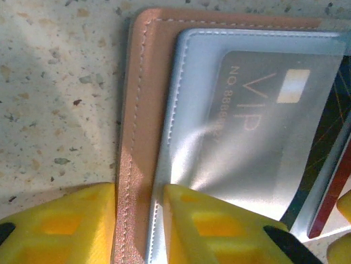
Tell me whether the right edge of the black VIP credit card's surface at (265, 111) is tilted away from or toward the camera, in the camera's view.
away

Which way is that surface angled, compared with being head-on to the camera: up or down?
down

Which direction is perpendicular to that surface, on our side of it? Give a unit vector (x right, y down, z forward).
(0.42, 0.46, -0.78)

